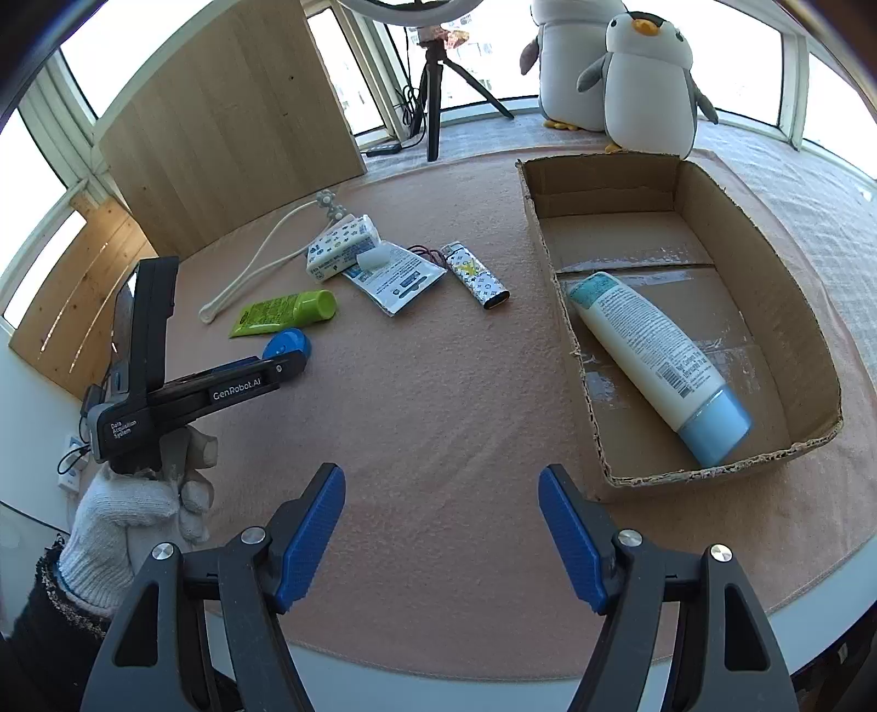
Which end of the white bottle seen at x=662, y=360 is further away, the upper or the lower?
upper
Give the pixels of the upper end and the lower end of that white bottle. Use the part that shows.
x=580, y=277 and x=732, y=452
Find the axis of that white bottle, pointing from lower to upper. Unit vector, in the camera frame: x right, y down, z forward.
x=-0.37, y=-0.68, z=0.64
